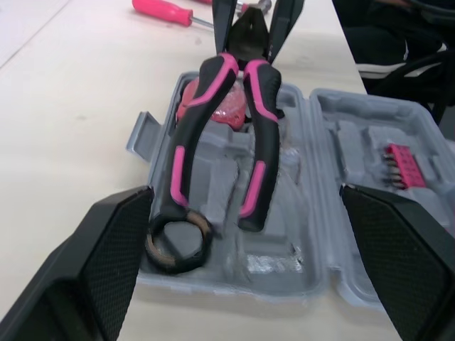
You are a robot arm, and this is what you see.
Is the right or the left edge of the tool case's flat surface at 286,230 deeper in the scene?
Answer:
Right
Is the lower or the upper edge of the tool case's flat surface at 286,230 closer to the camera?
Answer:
Lower
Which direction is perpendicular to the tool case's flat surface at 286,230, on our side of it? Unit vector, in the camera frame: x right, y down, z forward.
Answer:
[0.09, -0.57, -0.82]
